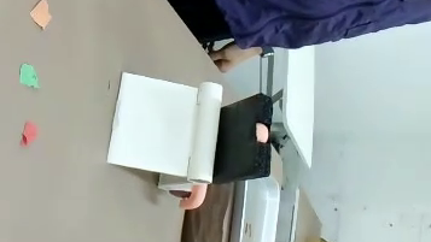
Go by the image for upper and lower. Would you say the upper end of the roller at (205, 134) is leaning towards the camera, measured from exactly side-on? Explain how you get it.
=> Ends: upper (211, 82); lower (198, 185)
Axis, lower to upper (right, down, forward): x=0.11, y=-0.94, z=0.31
Result: No
